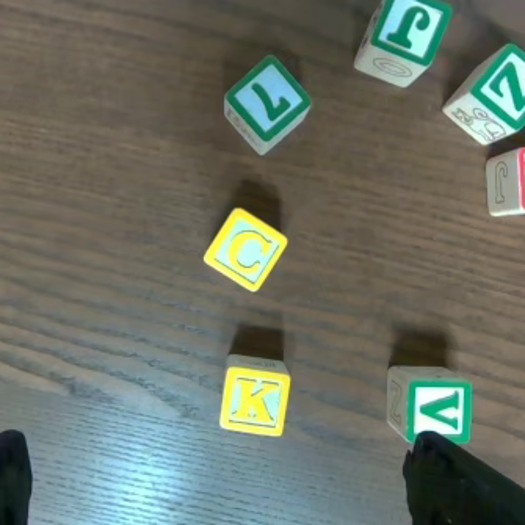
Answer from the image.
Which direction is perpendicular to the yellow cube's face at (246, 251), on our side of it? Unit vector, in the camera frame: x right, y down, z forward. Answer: x=0.09, y=0.05, z=-0.99
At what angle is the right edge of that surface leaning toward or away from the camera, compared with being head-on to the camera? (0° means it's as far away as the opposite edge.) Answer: 3° away
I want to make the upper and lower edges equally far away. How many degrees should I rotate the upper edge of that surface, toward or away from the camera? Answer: turn it 2° away from the camera
